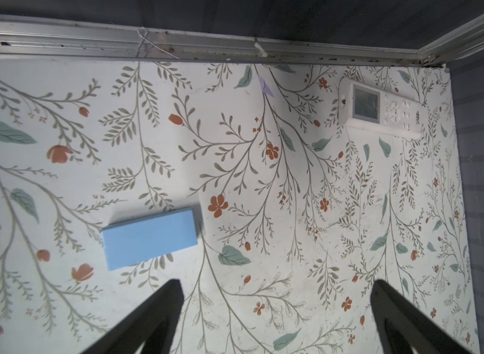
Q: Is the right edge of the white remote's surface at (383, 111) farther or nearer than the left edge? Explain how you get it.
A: Normal (right, down, forward): x=0.28, y=0.00, z=-0.96
Result: Farther.
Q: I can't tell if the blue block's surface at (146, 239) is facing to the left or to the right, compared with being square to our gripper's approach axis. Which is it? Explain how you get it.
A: Normal (right, down, forward): x=0.29, y=-0.03, z=-0.96
Fingers: x=0.15, y=-0.45, z=0.88
Result: To the right.
